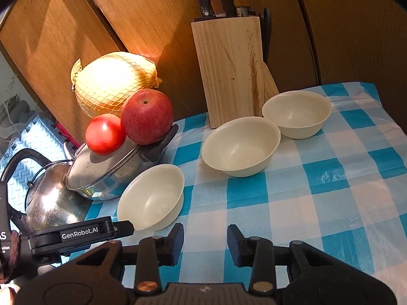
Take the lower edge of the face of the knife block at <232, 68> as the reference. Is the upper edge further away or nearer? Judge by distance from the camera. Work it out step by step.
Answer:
Normal (right, down, forward): x=-0.12, y=0.65, z=-0.75
Result: nearer
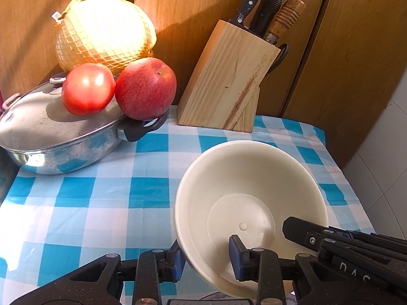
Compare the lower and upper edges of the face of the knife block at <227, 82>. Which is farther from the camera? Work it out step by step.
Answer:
Normal (right, down, forward): x=0.11, y=0.63, z=-0.77
Result: the lower edge
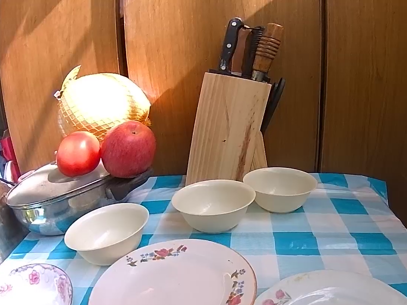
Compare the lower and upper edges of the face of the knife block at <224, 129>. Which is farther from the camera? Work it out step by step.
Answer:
Normal (right, down, forward): x=-0.15, y=0.26, z=-0.95
Result: the lower edge
